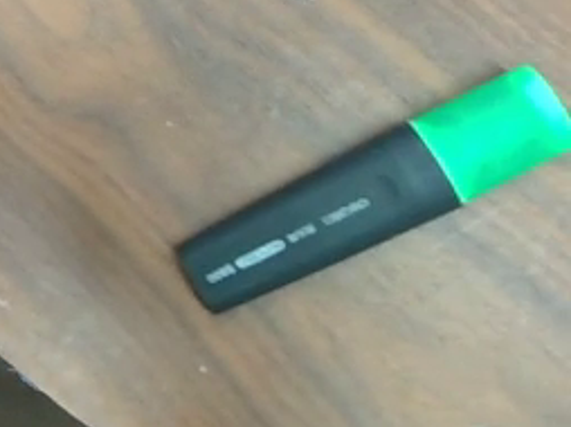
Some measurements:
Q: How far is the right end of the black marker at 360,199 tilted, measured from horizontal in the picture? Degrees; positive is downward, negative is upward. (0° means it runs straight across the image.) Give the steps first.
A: Ends: right 559,99; left 191,284
Result: -27
